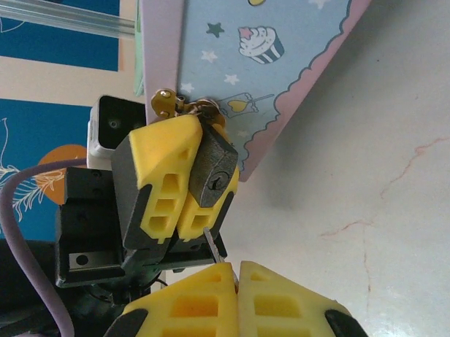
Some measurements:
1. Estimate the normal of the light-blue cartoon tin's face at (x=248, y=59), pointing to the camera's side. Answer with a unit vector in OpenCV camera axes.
x=-0.07, y=0.86, z=-0.51
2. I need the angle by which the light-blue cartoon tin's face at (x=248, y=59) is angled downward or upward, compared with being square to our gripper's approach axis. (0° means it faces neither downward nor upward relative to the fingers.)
34° down
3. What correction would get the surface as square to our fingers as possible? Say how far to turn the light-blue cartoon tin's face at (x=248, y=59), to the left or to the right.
turn it 3° right
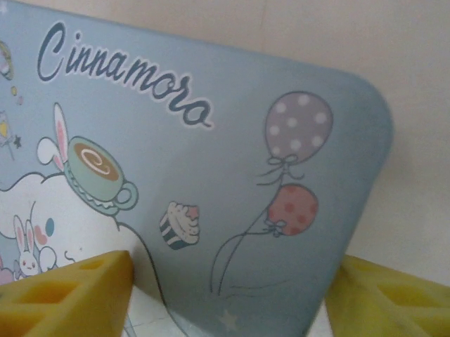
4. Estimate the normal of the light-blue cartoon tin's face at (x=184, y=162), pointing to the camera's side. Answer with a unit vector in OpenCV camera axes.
x=-0.44, y=0.08, z=-0.89
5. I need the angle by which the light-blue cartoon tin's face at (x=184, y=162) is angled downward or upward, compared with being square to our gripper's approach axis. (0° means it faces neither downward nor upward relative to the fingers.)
21° up
